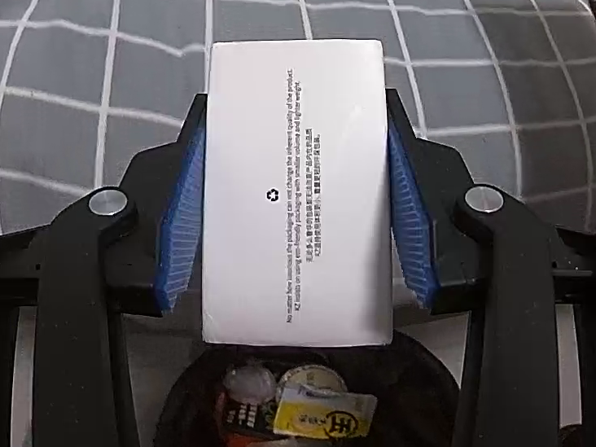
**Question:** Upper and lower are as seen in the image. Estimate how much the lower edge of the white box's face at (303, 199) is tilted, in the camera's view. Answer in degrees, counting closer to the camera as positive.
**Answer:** 4

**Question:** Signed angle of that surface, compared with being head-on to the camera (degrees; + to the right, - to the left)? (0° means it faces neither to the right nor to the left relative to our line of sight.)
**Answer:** -1

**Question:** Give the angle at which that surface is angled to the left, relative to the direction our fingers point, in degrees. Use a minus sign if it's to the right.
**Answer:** 4

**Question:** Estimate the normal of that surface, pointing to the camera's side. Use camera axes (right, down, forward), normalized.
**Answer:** [-0.03, -0.02, -1.00]

